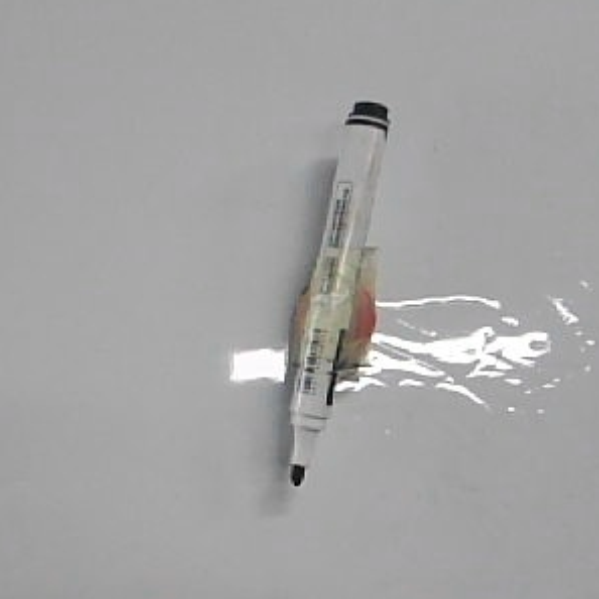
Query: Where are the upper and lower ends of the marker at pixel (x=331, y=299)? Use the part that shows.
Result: (x=370, y=102) and (x=295, y=485)
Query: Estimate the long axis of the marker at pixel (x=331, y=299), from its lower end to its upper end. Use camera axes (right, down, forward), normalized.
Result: [0.18, -0.98, 0.11]
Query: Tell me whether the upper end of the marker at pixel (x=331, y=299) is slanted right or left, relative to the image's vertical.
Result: Right.
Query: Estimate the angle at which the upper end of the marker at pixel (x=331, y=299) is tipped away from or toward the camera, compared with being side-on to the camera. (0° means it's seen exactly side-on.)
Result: 7 degrees away.
